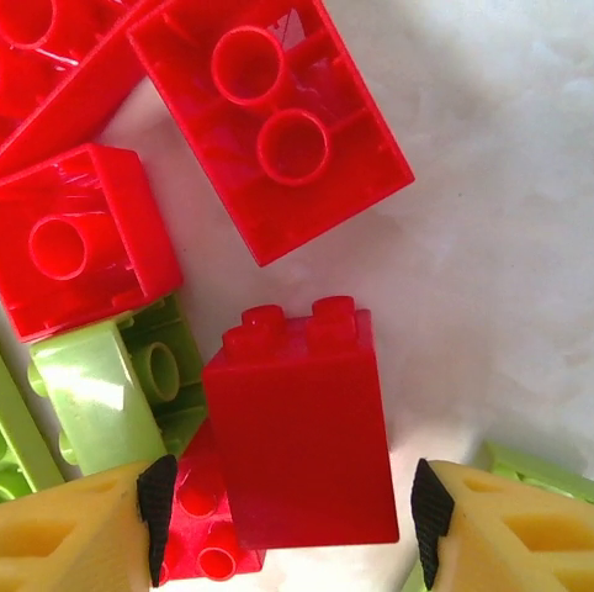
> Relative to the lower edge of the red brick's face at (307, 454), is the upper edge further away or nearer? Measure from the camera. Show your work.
Normal (right, down, forward): (-0.13, 0.25, -0.96)
Result: Nearer
